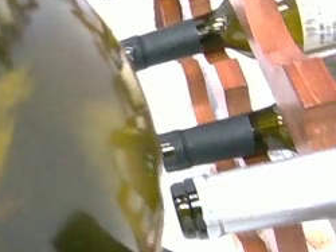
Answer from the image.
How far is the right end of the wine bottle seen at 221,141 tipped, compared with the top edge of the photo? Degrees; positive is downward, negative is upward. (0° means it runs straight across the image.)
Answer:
-12
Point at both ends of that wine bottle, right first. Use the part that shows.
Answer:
288,127 and 161,153
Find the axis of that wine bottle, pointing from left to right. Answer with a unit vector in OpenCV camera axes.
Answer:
(0.97, -0.24, 0.02)
